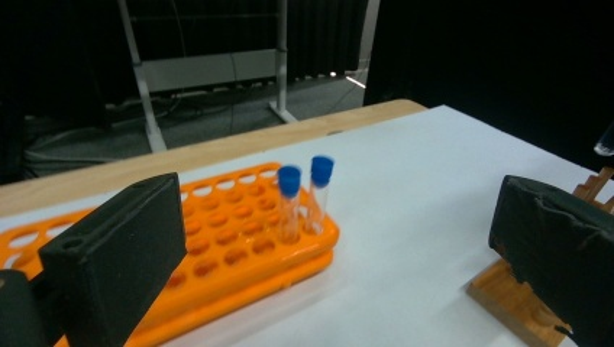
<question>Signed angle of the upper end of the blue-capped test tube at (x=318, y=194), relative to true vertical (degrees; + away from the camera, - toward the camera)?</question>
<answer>-5</answer>
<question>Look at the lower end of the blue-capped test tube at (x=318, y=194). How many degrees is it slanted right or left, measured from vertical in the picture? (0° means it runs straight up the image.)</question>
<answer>7 degrees left.</answer>
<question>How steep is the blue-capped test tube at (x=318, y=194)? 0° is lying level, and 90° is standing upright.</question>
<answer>85 degrees.</answer>
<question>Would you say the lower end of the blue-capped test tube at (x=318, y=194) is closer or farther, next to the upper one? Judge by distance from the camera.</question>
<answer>Farther.</answer>
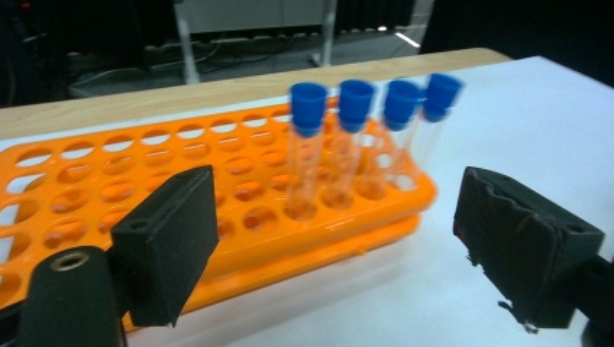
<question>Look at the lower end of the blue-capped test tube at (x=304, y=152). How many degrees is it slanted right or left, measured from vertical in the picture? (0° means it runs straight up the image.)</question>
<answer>5 degrees left.</answer>
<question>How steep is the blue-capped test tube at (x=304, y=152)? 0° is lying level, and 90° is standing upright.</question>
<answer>85 degrees.</answer>
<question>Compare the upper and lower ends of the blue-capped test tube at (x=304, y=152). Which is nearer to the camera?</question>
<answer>Upper.</answer>
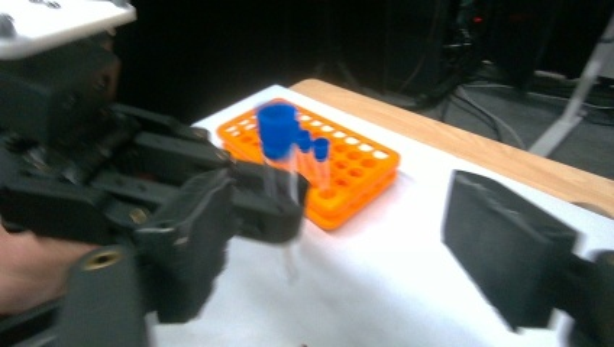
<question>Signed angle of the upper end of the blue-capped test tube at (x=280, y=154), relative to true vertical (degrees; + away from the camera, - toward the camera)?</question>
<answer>6</answer>
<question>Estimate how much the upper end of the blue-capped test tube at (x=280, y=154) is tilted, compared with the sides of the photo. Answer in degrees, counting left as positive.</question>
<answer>3</answer>
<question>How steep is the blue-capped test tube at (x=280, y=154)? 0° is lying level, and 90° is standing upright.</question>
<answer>81 degrees.</answer>
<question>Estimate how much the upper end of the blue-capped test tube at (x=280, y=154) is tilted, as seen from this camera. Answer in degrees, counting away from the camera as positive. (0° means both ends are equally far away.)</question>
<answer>-31</answer>
